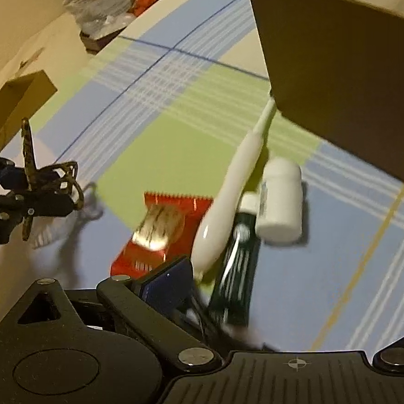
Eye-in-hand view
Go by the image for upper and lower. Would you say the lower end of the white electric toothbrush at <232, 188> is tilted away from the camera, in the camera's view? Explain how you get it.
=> Ends: lower <195, 280>; upper <272, 98>
Axis, upper to lower (right, down, forward): (-0.38, 0.80, -0.47)
Result: no
